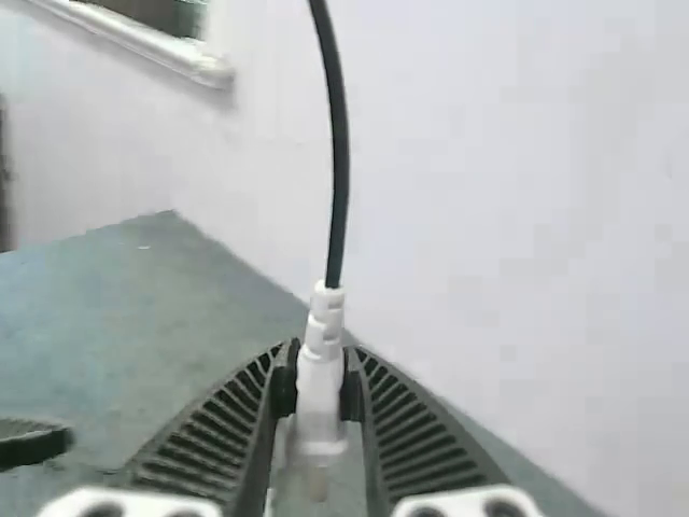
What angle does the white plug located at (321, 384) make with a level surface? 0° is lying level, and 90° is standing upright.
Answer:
63°
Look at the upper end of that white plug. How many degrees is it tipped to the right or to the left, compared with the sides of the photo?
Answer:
right by 4°
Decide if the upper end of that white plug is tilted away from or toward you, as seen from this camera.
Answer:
toward
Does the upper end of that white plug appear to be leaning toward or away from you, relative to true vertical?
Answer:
away
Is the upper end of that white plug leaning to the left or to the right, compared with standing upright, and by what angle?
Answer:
left by 13°
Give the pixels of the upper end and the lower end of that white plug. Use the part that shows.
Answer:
(328, 282) and (313, 500)
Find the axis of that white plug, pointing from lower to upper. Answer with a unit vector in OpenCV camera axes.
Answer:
(0.07, -0.99, -0.10)
